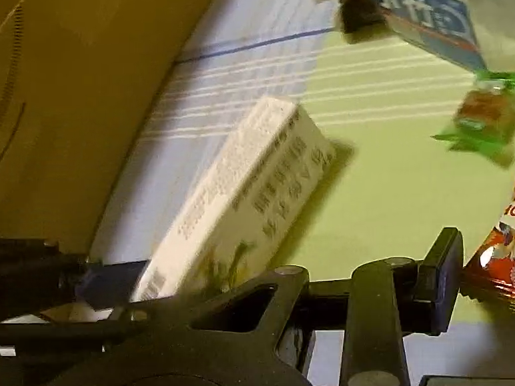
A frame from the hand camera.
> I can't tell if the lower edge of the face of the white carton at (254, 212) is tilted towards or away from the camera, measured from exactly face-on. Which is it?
away
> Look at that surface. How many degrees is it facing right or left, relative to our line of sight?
34° right
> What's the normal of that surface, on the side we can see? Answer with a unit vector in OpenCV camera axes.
[0.55, 0.24, -0.80]
